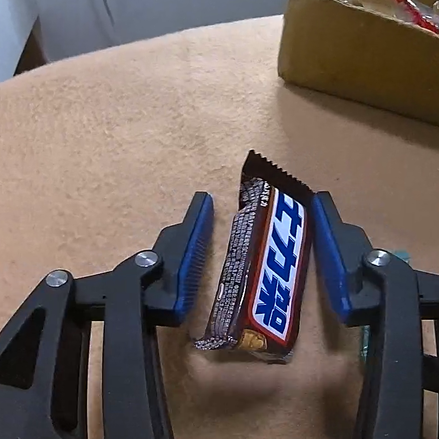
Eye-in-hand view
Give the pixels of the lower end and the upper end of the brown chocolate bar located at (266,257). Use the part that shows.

(250,358) and (280,154)

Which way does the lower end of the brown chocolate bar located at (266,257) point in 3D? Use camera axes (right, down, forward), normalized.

x=-0.21, y=0.90, z=-0.38

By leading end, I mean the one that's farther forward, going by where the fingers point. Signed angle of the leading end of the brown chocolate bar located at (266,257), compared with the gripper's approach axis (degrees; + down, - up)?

-32

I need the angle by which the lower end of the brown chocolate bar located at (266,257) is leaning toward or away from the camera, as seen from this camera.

toward by 19 degrees

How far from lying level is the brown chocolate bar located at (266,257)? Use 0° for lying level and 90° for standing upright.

2 degrees

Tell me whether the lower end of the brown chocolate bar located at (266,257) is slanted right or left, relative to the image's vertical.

left

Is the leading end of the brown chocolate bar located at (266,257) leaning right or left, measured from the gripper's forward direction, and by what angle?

right by 10 degrees

